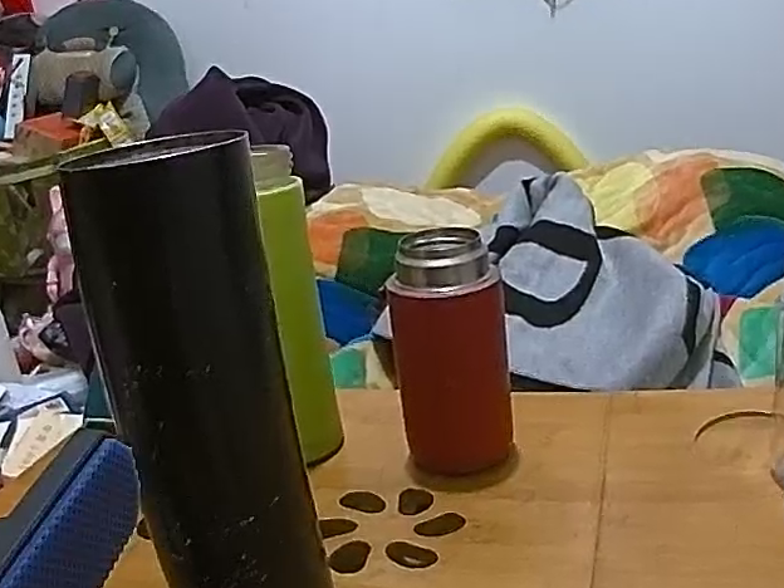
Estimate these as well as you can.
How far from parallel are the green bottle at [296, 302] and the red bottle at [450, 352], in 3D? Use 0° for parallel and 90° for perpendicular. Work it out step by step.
Ends: upper [272, 143]; lower [326, 460]
Axis, lower to upper (right, down, forward): x=-0.13, y=-0.95, z=-0.29
Other ends: upper [434, 229]; lower [466, 474]
Other axis, lower to upper: x=-0.14, y=-0.95, z=-0.28
Result: 1 deg
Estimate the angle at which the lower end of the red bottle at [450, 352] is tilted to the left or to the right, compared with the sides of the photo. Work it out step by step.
Ends: lower [466, 474]; upper [434, 229]
Result: right by 8 deg
